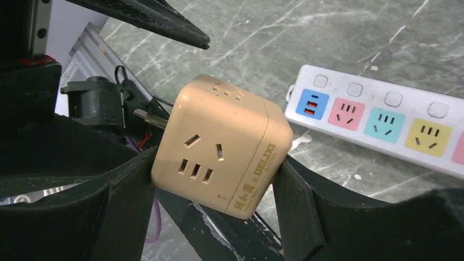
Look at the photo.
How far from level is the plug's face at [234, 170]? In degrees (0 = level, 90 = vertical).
32°
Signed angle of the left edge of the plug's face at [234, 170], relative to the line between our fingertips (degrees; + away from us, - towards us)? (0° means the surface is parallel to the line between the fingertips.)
3
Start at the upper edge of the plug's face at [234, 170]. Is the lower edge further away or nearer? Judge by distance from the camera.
further away
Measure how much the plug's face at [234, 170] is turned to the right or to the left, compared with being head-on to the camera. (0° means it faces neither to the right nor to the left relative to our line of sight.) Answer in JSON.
{"direction": "left", "degrees": 2}
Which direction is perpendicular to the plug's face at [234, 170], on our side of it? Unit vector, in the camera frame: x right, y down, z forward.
x=-0.04, y=0.30, z=-0.95
